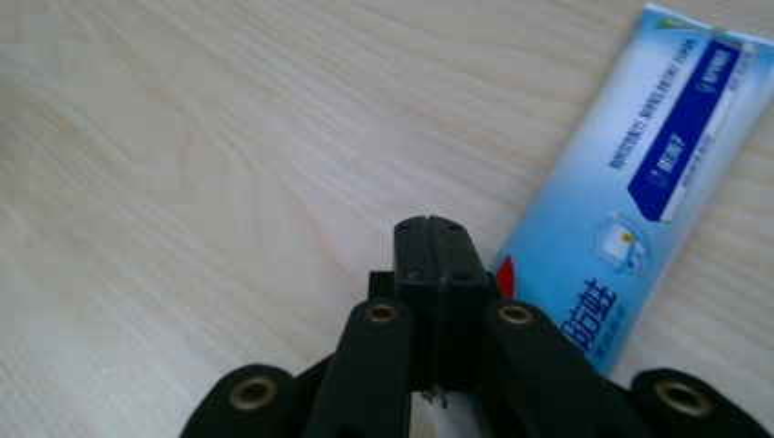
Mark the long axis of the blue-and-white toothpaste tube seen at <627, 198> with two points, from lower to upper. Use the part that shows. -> <545, 341> and <734, 15>
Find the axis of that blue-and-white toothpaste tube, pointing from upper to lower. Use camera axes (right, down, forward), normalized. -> x=-0.57, y=0.80, z=-0.18
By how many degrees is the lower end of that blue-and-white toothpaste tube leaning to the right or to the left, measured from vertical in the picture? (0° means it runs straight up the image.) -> 30 degrees left
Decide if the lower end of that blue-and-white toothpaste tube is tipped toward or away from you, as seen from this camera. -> toward
